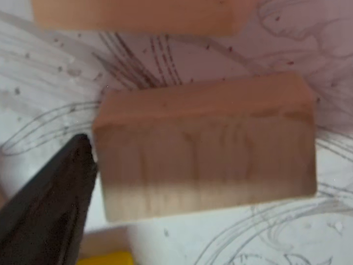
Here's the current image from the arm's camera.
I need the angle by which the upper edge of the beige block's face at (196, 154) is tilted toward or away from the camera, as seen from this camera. 38° toward the camera
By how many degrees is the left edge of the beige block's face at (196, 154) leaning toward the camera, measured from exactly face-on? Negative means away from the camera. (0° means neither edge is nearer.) -1
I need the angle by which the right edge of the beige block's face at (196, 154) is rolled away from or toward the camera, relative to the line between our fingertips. 4° away from the camera
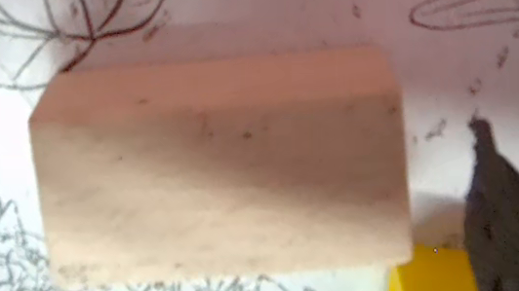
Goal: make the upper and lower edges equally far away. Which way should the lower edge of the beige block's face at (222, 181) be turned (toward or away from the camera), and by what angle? Turn it 35° toward the camera
